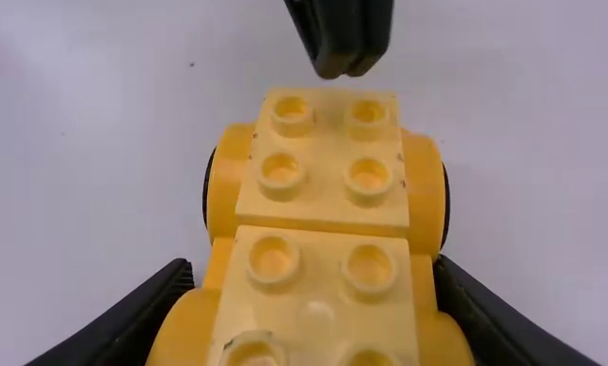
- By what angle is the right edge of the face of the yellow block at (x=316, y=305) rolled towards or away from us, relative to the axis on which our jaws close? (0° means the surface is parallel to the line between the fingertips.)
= away from us by 1°
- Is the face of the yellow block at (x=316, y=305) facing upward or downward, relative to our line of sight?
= upward
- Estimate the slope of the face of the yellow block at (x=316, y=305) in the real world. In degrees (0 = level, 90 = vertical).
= 2°
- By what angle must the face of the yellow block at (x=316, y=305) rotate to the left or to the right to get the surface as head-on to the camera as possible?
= turn it to the left by 2°
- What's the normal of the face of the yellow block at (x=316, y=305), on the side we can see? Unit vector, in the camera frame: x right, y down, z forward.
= [0.00, -0.58, -0.82]
